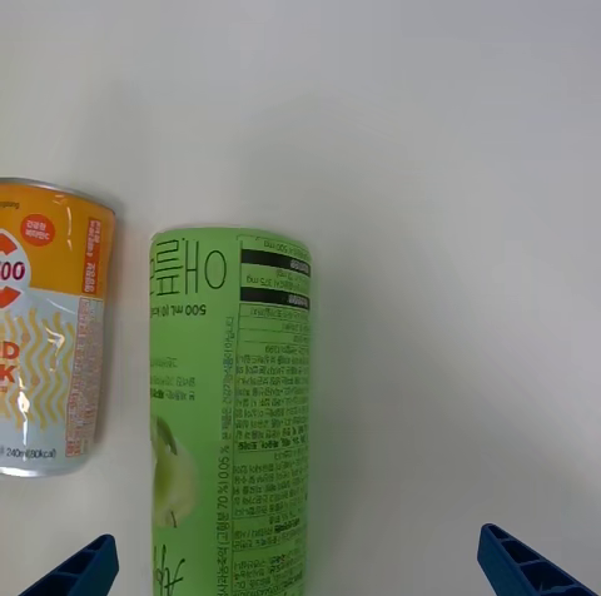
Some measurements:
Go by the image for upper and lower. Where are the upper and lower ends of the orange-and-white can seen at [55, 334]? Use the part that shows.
[62, 187] and [49, 474]
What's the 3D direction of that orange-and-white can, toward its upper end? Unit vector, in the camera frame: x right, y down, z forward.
[0.11, -0.99, 0.06]
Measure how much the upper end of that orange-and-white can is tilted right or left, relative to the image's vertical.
3° right
